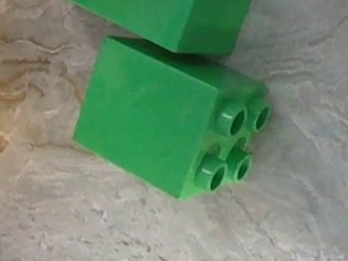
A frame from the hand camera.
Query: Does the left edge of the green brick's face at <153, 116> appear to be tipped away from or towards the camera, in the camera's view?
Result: away
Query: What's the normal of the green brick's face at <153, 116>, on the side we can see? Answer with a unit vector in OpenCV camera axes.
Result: (-0.52, 0.09, -0.85)
